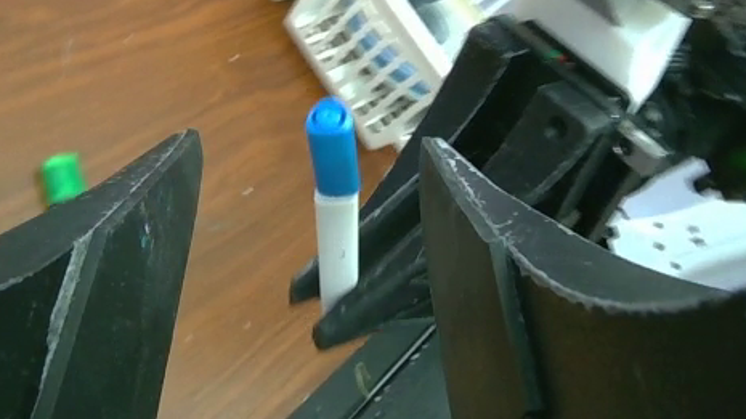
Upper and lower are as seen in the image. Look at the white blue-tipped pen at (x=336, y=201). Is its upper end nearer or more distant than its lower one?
Nearer.
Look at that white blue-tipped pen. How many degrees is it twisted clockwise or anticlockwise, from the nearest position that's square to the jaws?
1° anticlockwise.
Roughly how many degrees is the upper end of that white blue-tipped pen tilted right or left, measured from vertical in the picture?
2° left.
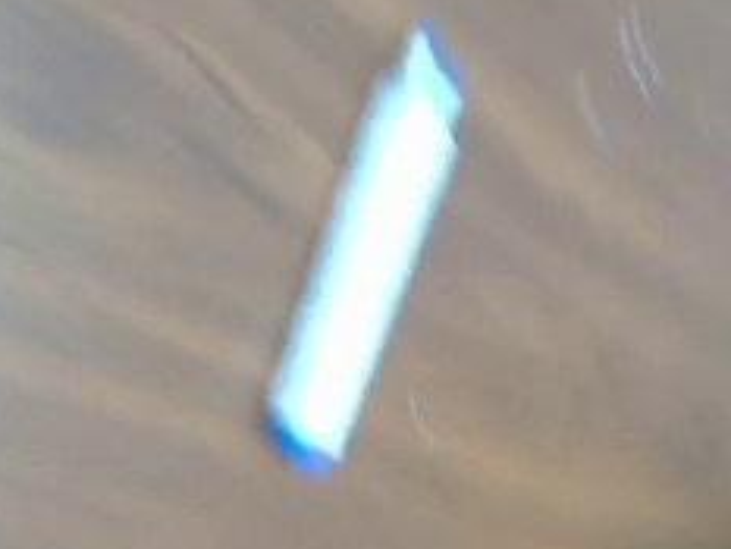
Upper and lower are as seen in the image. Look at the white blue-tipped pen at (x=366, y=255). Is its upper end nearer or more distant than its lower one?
More distant.
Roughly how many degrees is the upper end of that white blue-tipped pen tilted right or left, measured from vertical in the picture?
20° right.
